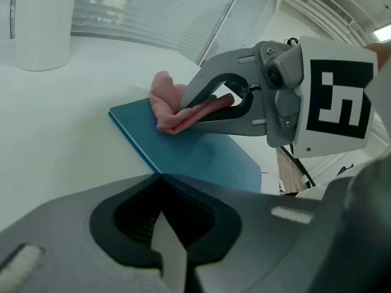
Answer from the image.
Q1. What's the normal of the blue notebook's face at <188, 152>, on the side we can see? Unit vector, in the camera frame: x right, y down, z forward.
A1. [0.58, -0.52, -0.63]

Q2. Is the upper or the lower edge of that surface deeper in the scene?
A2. upper

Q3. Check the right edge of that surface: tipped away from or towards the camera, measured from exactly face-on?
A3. away

